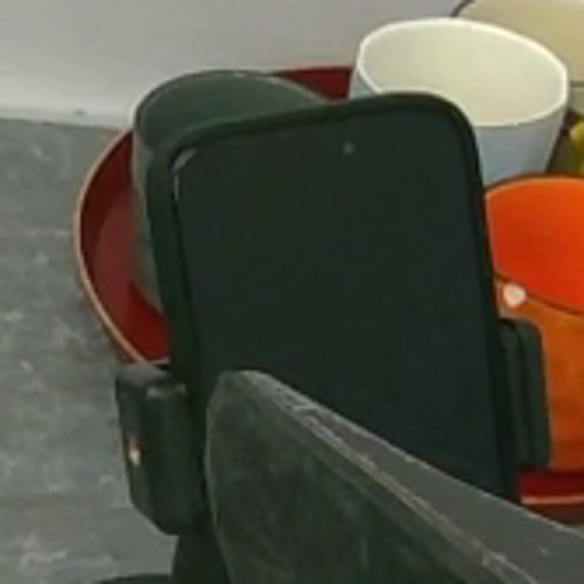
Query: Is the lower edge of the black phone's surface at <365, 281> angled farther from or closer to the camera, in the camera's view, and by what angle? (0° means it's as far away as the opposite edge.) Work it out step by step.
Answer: Normal (right, down, forward): [0.43, 0.12, -0.90]
Result: 7 deg farther
